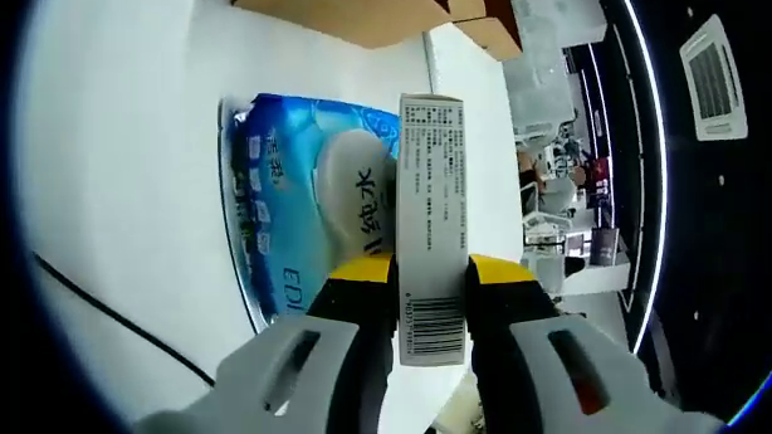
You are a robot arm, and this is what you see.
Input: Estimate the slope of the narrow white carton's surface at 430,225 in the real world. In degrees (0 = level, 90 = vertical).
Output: 53°
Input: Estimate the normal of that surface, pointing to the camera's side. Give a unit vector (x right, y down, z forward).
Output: x=-0.02, y=0.06, z=-1.00
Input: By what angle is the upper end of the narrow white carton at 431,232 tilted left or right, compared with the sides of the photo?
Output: right by 1°
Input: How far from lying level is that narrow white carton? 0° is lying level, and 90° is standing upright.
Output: 1°
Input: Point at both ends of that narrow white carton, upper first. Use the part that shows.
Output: 432,96 and 428,366
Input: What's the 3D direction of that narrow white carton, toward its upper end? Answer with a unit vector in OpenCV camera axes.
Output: x=0.02, y=-1.00, z=-0.06
